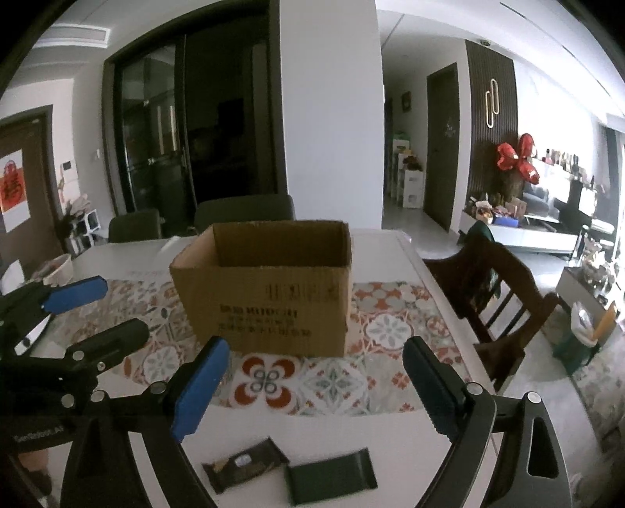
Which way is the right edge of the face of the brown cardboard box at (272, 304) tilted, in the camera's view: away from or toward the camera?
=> Toward
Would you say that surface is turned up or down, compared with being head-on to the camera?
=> Down
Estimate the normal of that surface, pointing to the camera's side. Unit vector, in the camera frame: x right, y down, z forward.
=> [-0.10, 0.47, -0.88]
